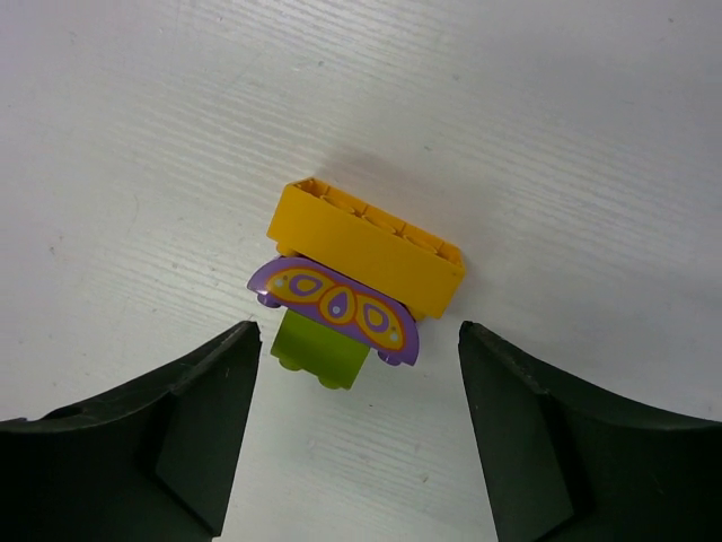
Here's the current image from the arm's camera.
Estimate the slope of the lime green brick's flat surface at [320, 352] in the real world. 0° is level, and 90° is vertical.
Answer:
4 degrees.
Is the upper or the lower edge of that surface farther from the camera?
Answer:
Lower.
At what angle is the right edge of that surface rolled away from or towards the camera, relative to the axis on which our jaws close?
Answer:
8 degrees towards.
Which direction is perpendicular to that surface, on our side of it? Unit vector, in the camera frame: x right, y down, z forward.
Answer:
x=-0.14, y=0.32, z=-0.94
